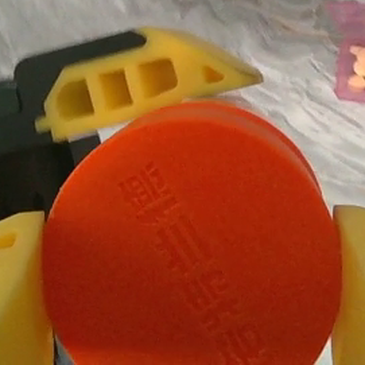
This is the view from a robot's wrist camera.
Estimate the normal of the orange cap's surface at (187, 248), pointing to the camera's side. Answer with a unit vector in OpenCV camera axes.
(-0.10, 0.28, -0.95)

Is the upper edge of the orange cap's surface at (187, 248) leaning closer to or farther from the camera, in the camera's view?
closer to the camera

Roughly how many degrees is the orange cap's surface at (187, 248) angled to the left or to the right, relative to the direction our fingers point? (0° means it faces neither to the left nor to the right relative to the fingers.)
to the left by 6°

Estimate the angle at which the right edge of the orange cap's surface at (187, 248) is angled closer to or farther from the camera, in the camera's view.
closer to the camera by 6°

